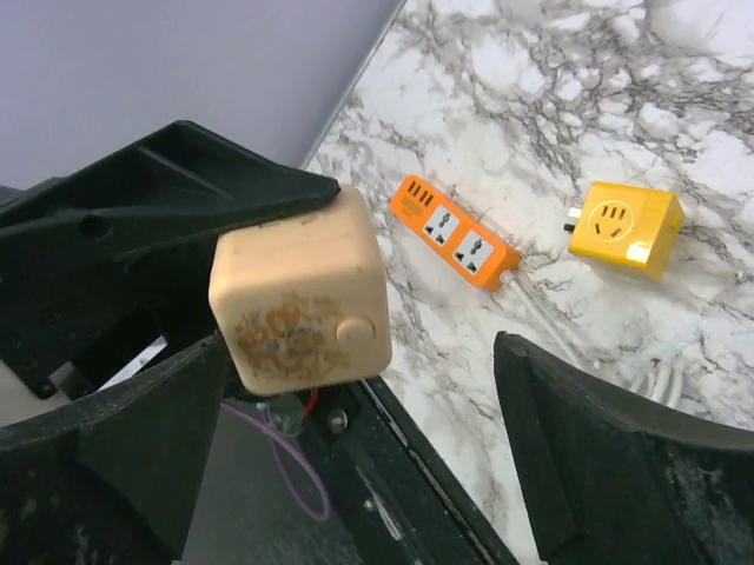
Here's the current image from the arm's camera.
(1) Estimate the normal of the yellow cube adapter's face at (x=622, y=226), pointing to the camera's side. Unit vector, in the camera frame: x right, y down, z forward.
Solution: (-0.65, -0.17, -0.74)
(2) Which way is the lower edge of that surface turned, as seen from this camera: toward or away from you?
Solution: Toward me.
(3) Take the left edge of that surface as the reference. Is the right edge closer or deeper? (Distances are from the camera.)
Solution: Closer.
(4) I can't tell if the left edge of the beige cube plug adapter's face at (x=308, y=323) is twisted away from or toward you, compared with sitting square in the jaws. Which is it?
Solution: Toward me.
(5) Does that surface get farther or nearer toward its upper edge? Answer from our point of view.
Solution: Nearer.
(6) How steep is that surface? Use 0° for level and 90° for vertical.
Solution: 66 degrees.
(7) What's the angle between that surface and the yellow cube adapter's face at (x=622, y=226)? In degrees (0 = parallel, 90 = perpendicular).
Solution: 66 degrees.
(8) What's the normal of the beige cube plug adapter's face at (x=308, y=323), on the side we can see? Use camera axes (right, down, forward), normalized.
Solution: (0.13, 0.60, -0.79)
